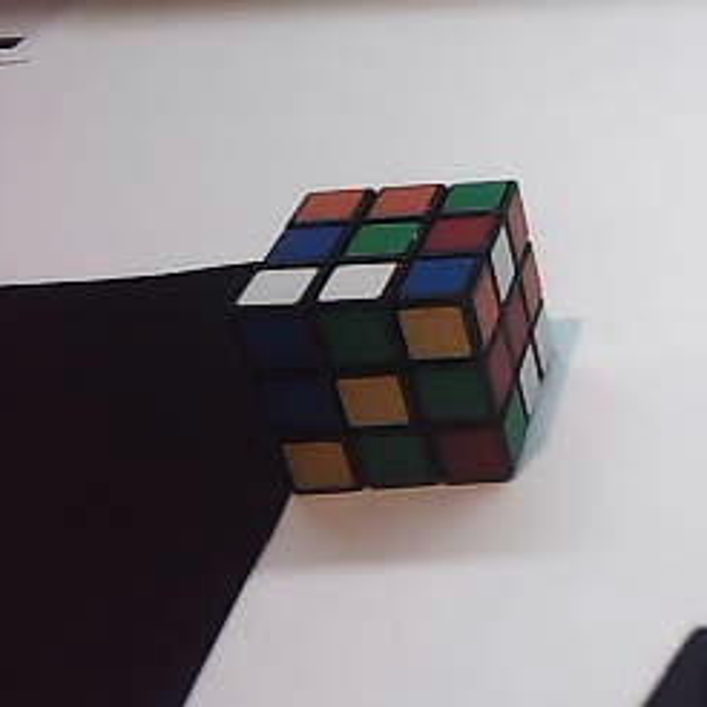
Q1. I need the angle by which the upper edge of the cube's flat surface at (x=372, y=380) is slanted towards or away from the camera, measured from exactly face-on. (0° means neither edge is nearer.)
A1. 40° towards

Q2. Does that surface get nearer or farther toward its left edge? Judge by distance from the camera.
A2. farther

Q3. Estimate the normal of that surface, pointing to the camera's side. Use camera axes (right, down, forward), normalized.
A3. x=-0.28, y=0.60, z=-0.75

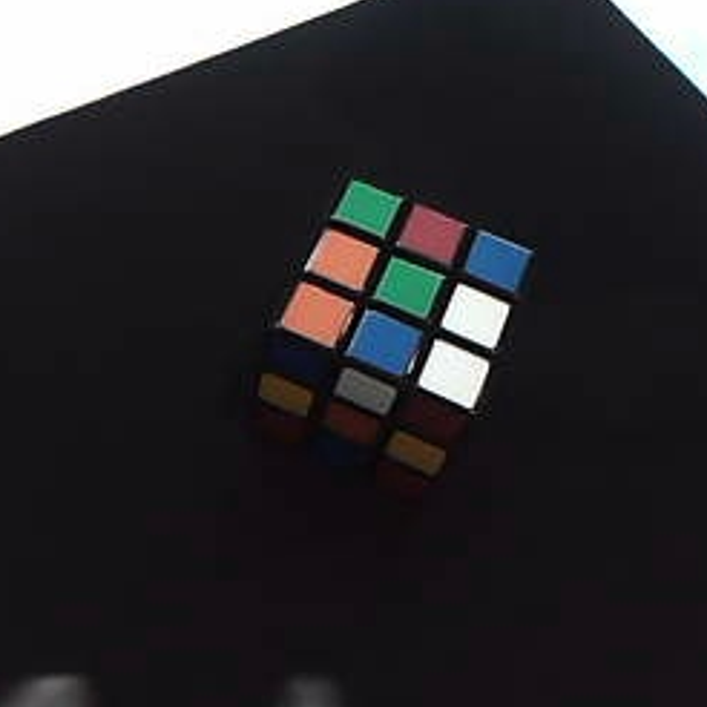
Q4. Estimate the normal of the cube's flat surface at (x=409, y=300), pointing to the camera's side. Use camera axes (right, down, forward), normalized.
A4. x=0.18, y=-0.48, z=-0.86

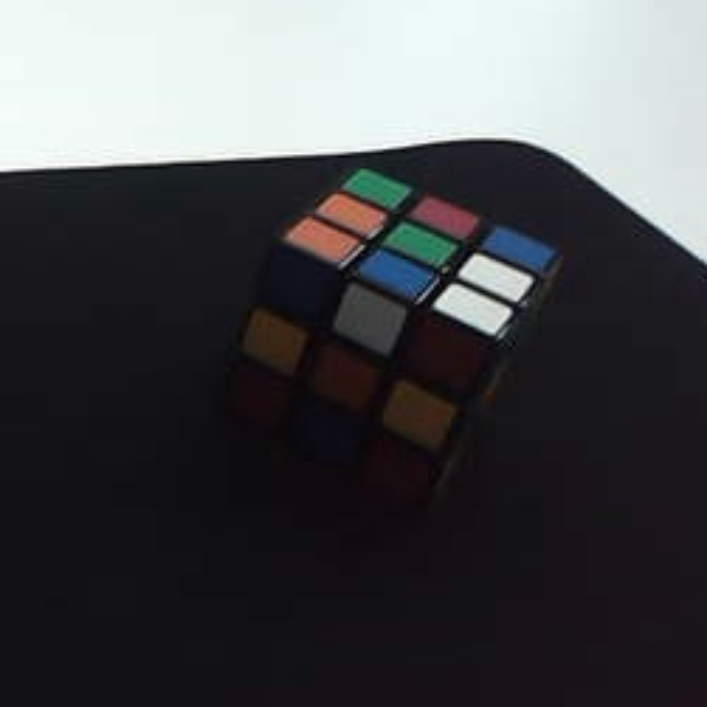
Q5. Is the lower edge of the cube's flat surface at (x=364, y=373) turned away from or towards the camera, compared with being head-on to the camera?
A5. away

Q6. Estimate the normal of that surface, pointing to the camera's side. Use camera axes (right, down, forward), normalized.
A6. x=-0.36, y=0.43, z=-0.82

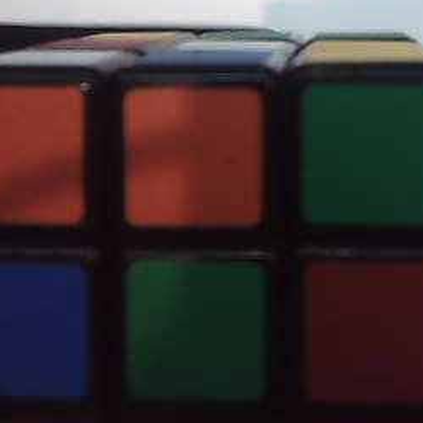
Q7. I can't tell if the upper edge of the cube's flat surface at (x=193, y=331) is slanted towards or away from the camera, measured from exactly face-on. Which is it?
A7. towards

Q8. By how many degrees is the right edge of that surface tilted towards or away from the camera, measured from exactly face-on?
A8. 11° towards

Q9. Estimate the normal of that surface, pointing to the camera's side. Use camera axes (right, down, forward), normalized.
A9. x=-0.16, y=0.22, z=-0.96

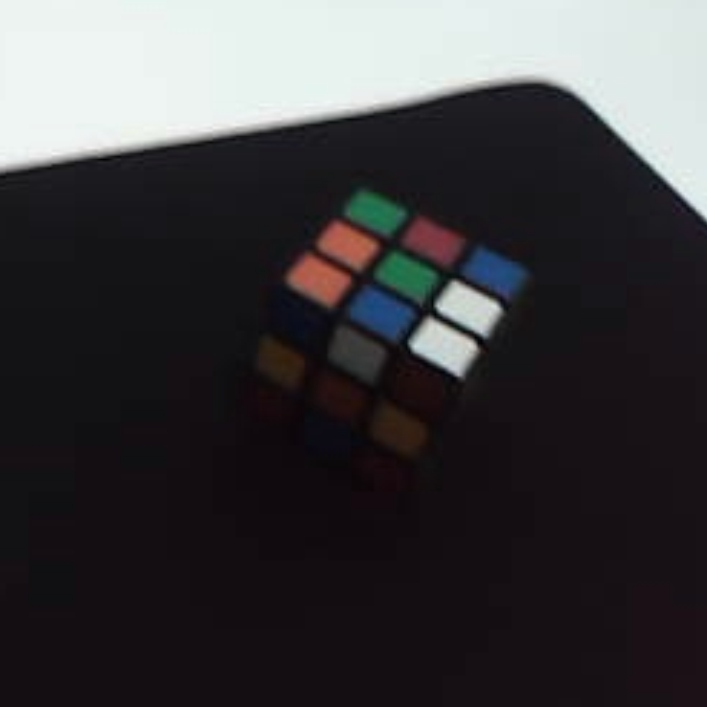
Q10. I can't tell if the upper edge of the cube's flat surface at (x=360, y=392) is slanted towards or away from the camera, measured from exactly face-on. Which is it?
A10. towards

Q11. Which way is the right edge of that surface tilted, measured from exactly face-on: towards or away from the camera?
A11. towards

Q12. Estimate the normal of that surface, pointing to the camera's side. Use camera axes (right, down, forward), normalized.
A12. x=-0.42, y=0.57, z=-0.71

